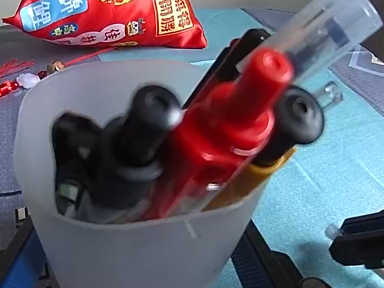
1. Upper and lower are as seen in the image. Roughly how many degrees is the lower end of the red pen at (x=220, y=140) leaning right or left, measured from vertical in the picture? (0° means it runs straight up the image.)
38° left
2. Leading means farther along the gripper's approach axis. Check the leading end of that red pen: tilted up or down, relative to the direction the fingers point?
down
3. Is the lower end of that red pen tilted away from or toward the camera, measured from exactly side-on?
away
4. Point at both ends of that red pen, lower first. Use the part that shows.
(x=151, y=224) and (x=284, y=54)
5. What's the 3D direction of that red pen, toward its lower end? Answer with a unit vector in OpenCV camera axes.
(-0.47, 0.65, 0.60)
